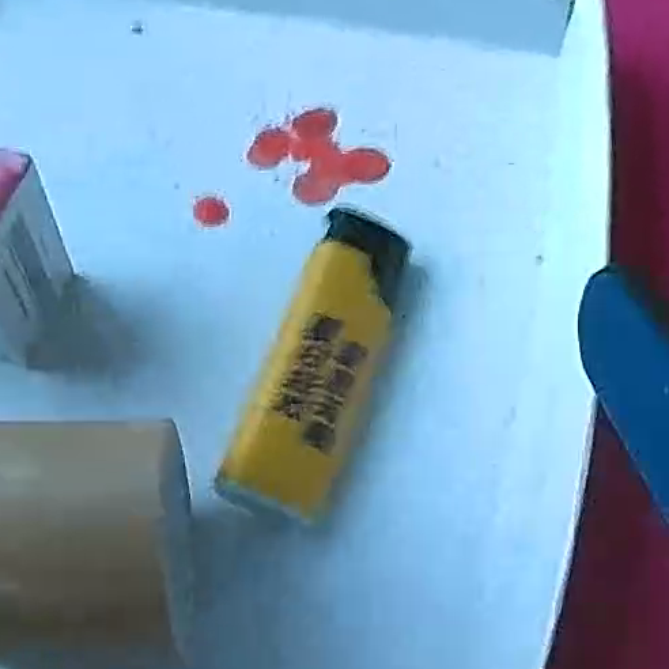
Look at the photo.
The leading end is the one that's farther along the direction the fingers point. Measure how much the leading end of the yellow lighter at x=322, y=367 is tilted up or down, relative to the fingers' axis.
up by 26°
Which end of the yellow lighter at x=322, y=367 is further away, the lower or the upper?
upper
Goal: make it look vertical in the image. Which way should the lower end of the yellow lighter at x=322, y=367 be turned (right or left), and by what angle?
turn it right by 22°
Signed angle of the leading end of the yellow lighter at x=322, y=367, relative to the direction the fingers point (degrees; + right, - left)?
25
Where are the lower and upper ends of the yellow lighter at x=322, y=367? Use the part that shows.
x=262, y=513 and x=378, y=219
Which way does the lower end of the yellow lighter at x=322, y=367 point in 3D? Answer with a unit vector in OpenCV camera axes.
x=-0.30, y=0.83, z=-0.47
